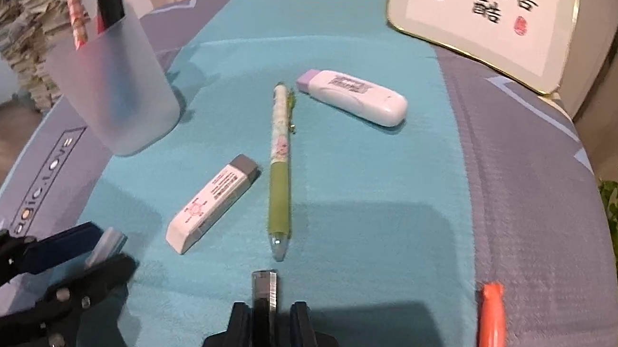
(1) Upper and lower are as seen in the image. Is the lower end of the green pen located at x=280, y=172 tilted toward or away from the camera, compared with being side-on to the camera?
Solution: Toward the camera
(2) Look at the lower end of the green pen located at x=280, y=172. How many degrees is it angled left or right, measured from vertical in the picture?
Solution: 1° left
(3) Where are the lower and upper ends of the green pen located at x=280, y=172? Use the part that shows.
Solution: x=278, y=261 and x=281, y=83
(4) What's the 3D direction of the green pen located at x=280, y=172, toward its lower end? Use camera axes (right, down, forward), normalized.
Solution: [0.03, 0.81, -0.59]
